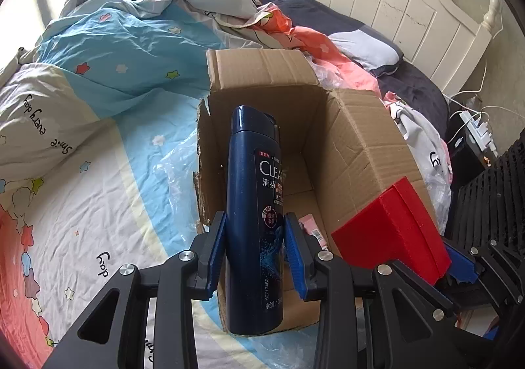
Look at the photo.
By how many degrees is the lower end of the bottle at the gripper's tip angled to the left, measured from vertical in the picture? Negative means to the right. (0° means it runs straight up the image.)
1
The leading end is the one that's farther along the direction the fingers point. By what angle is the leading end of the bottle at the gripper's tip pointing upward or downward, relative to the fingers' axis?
54 degrees up
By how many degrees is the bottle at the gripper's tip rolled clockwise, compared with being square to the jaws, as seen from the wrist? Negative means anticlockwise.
1
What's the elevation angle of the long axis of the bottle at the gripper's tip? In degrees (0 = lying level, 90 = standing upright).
9 degrees
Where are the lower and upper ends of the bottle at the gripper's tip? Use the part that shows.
253,335 and 256,105
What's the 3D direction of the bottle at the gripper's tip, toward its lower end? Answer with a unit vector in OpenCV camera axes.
[0.00, 0.96, -0.27]
